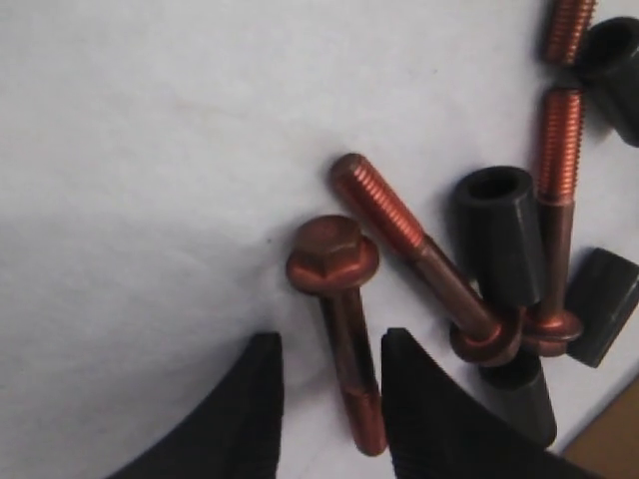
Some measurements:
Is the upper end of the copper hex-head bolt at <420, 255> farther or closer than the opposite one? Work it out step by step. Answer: Ends: upper <341, 157>; lower <507, 362>
Axis, lower to upper (right, down, forward): x=-0.59, y=-0.62, z=-0.51
Result: Closer
